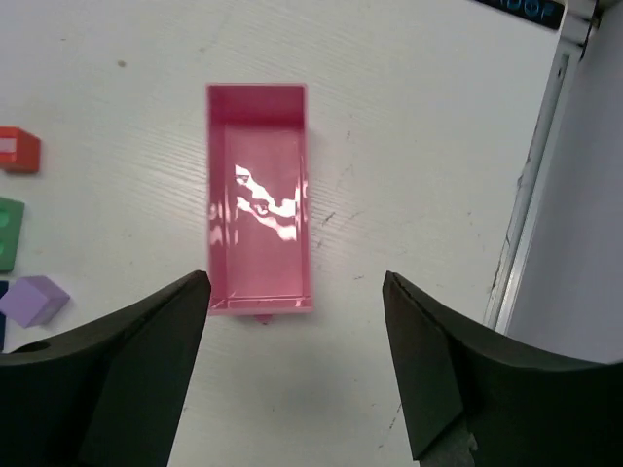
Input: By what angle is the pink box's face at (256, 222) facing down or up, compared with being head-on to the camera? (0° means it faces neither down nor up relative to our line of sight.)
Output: up by 7°
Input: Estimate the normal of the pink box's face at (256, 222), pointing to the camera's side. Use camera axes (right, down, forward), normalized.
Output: x=0.08, y=-0.09, z=-0.99
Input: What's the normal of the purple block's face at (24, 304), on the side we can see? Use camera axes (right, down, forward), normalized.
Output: x=0.07, y=-0.10, z=-0.99
